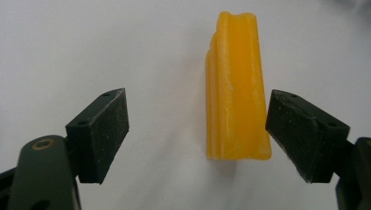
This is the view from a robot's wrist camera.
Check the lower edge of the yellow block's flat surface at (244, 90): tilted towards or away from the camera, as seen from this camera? towards
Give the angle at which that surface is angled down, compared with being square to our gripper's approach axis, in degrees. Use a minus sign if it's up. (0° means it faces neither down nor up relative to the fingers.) -35
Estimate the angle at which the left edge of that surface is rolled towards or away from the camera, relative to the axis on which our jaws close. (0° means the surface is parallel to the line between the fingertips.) towards by 1°
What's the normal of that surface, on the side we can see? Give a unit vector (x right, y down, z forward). [0.02, -0.30, -0.95]
